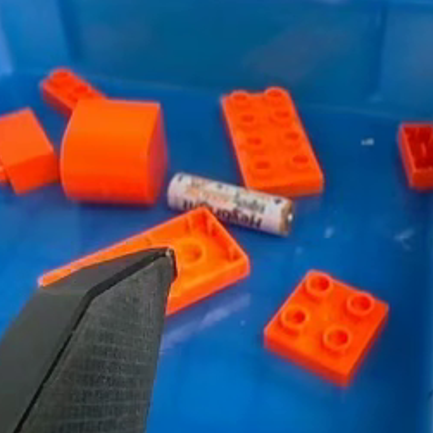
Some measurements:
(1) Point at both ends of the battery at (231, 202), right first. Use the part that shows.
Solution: (292, 221) and (169, 183)
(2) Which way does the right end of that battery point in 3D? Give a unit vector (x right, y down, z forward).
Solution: [0.92, 0.29, -0.28]
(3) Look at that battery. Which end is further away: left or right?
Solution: Left.
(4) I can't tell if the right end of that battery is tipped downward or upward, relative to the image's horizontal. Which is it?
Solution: Down.
